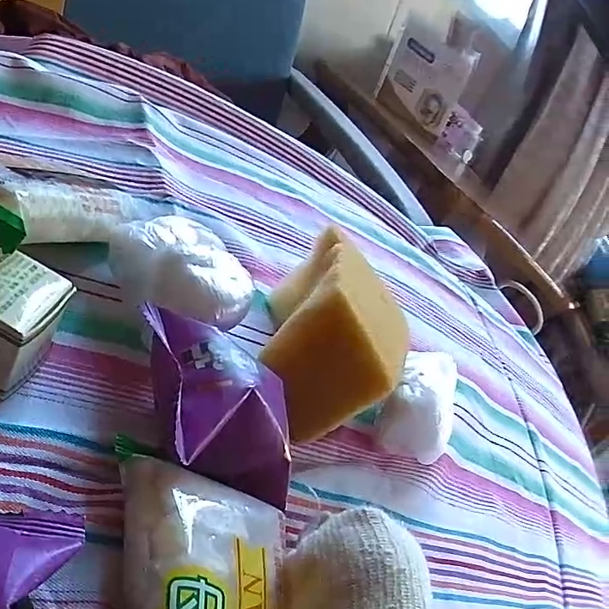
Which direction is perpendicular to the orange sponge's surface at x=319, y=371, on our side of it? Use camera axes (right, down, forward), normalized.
[-0.28, 0.30, -0.91]
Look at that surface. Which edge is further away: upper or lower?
Lower
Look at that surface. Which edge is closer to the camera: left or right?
Right
